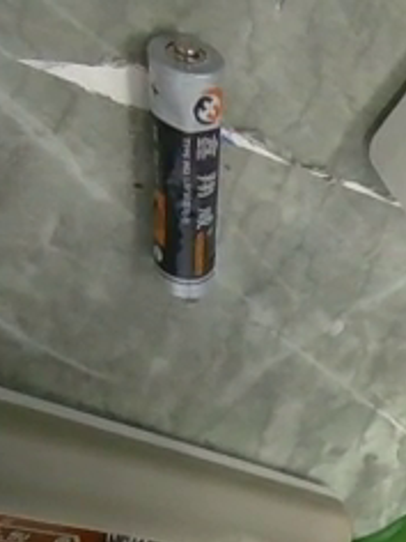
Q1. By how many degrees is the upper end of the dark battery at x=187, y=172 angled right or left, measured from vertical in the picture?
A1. 0°.

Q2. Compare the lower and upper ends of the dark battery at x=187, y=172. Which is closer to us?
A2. Upper.

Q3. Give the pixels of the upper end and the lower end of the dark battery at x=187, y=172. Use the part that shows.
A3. x=187, y=36 and x=186, y=298

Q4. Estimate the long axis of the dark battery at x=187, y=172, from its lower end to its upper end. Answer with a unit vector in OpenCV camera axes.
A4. [0.06, -0.77, -0.64]

